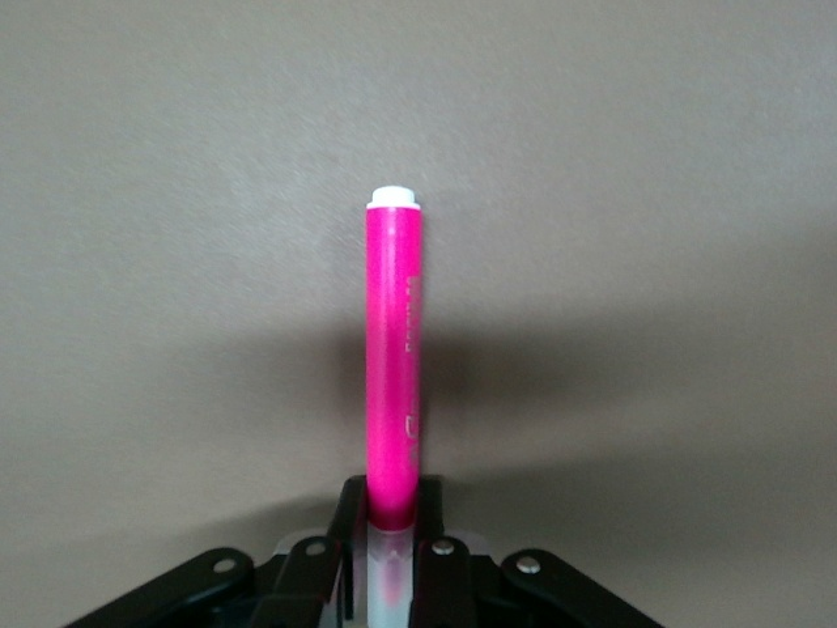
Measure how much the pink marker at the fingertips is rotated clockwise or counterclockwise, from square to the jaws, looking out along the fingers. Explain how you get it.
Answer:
Ends: lower (393, 530); upper (394, 186)
Axis, upper to lower (right, down, forward): (-0.01, 0.99, 0.16)
Fingers: (0.01, -0.08, 1.00)
Result: 2 degrees clockwise
